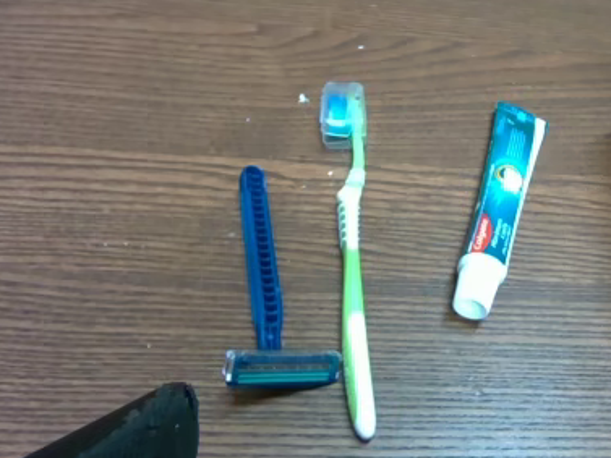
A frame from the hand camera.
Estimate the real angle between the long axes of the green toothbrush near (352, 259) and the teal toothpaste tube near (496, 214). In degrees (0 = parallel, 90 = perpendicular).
22 degrees
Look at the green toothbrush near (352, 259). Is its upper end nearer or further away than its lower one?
further away
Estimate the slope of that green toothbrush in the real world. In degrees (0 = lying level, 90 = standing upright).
0 degrees
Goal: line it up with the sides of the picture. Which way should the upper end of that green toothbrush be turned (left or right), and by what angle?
turn it right by 2 degrees
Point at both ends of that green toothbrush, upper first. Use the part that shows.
(346, 83) and (358, 442)
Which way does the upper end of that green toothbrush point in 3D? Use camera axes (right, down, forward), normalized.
x=0.02, y=-0.81, z=0.59
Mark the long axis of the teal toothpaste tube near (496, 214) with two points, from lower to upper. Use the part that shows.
(470, 319) and (523, 107)
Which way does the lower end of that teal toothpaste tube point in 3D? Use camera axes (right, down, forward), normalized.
x=-0.40, y=0.72, z=-0.56
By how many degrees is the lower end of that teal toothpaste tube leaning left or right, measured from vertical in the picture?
left by 14 degrees
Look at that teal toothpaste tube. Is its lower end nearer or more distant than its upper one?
nearer
